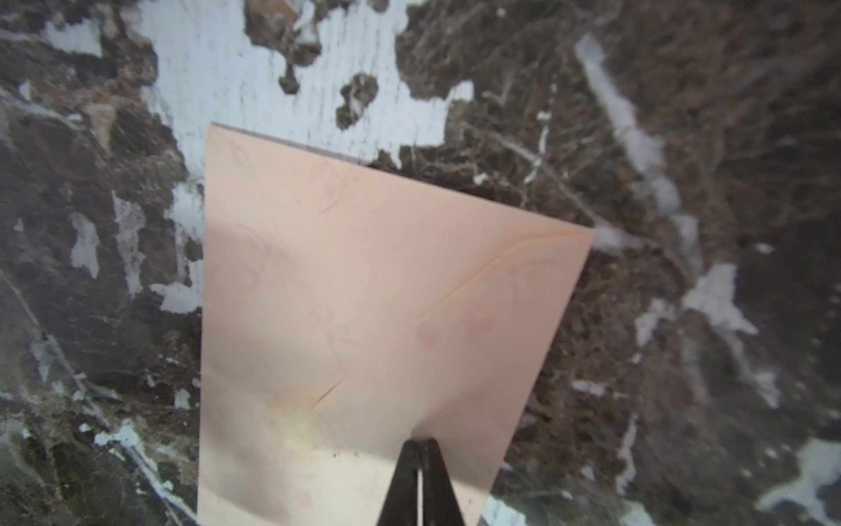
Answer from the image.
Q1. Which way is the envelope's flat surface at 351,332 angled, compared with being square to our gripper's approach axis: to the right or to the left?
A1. left

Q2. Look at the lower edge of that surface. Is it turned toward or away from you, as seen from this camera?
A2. away

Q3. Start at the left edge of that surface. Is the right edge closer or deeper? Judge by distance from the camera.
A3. closer

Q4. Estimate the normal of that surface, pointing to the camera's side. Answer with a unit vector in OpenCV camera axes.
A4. (-0.22, 0.23, -0.95)

